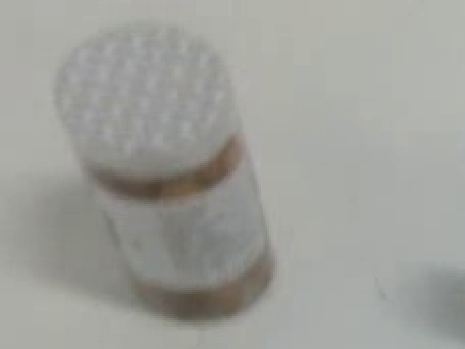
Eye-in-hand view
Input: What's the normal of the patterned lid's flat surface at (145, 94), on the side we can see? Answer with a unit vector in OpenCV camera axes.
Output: [-0.13, -0.60, -0.79]
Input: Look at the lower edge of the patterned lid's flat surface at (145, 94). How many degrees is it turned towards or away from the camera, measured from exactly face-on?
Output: 41 degrees towards the camera.
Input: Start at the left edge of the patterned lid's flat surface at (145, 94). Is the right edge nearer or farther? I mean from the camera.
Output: Nearer.
